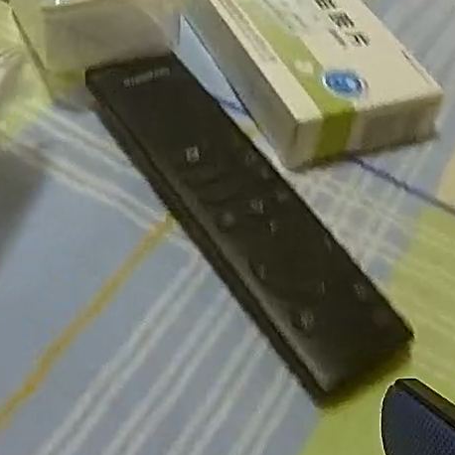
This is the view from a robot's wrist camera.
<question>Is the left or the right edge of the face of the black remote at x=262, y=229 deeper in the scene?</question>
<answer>right</answer>
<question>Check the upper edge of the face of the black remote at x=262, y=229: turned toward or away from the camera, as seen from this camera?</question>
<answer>away</answer>
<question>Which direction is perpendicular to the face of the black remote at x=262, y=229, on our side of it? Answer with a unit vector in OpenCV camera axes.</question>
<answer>[0.10, -0.58, -0.80]</answer>
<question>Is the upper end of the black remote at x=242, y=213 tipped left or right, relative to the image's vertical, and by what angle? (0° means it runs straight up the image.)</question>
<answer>38 degrees left</answer>
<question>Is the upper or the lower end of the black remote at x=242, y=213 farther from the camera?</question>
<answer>upper</answer>
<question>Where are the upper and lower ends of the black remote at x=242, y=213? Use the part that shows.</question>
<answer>x=113, y=49 and x=369, y=378</answer>
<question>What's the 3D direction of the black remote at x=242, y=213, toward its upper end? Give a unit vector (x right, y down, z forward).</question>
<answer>[-0.54, -0.71, 0.45]</answer>
